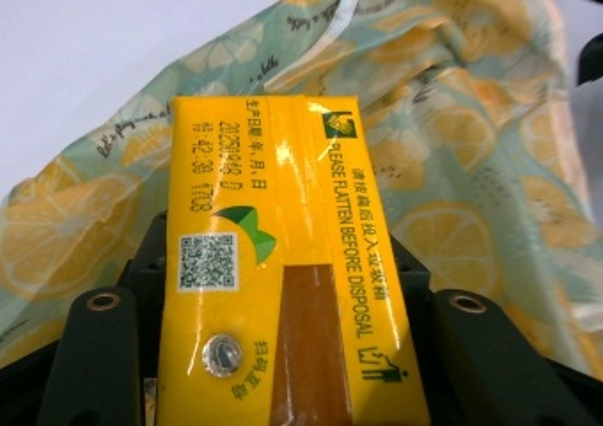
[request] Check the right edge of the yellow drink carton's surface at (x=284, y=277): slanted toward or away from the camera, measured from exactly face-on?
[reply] Away
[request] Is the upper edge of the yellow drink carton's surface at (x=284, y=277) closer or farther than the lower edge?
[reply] Farther
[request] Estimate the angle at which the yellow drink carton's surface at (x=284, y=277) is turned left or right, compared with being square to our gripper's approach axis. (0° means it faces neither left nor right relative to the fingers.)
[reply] 5 degrees right
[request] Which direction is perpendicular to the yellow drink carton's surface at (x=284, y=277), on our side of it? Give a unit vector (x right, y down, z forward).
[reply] (0.23, -0.41, -0.88)
